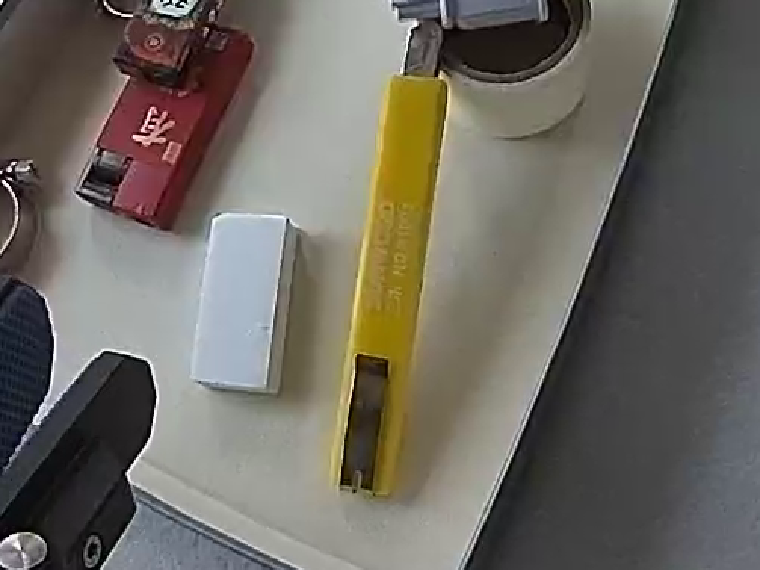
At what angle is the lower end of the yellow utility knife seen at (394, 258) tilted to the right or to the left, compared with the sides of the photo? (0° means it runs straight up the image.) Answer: to the left by 7°
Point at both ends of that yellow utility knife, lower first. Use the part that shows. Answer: (364, 495) and (424, 20)
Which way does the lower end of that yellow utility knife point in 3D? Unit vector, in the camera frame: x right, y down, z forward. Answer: [-0.13, 0.99, 0.02]
